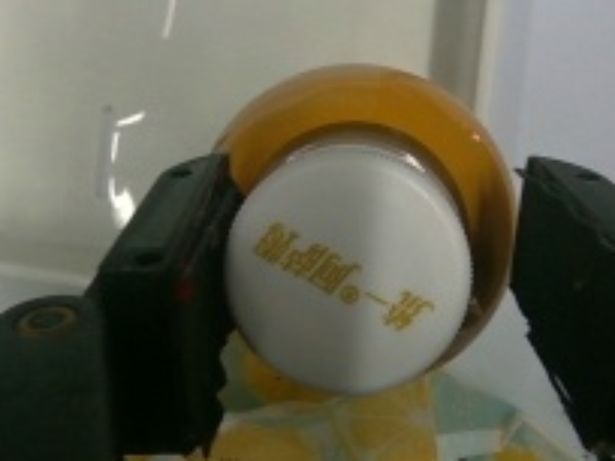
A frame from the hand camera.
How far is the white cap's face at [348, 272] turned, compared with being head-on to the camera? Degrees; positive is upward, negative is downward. -17
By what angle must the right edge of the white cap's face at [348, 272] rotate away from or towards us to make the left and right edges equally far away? Turn it away from us by 4 degrees.
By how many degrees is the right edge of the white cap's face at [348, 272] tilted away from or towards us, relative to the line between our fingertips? Towards us by 7 degrees.
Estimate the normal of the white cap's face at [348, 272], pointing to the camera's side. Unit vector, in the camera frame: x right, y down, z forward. (-0.13, 0.23, -0.96)
